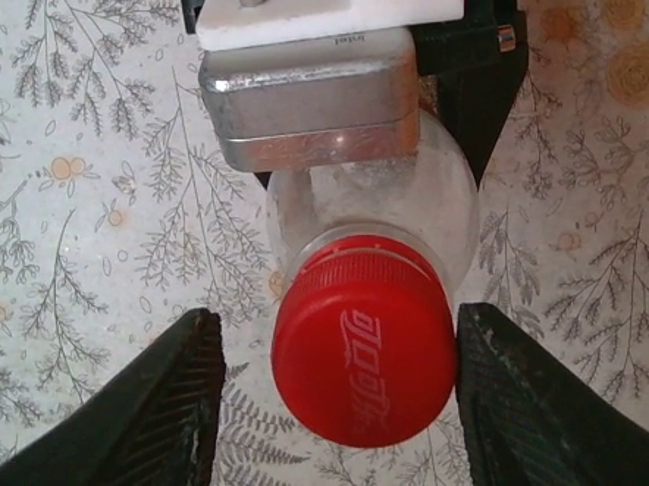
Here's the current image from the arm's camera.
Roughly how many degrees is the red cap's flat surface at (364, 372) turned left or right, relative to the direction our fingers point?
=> 5° left
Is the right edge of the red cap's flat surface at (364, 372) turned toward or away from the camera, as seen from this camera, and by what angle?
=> 3° toward
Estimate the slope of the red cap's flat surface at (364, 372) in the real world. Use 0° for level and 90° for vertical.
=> 13°
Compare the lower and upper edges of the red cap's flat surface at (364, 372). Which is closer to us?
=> Upper
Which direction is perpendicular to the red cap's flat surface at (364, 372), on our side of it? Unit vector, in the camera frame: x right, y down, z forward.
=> (-0.10, 0.38, -0.92)
